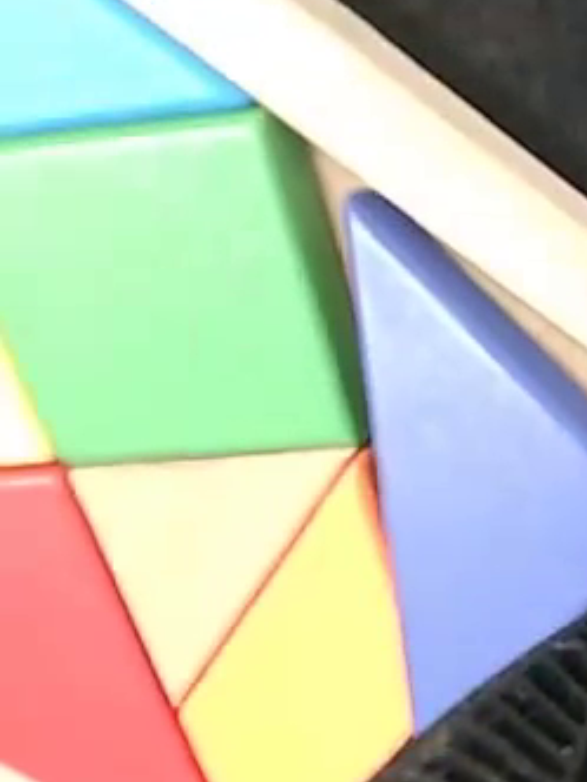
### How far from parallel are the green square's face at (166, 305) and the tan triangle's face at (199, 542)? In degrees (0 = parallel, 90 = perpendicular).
1°

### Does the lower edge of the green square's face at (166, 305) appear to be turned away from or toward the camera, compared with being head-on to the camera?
Away

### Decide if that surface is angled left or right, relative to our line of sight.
Left

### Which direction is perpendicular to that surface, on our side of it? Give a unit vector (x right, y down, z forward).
x=-0.37, y=0.38, z=-0.85

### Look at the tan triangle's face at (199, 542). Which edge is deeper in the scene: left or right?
Left

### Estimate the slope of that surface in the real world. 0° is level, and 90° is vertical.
2°

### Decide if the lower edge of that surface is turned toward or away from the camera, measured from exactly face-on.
Away

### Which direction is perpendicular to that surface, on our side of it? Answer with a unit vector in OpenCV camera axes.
x=-0.35, y=0.40, z=-0.85

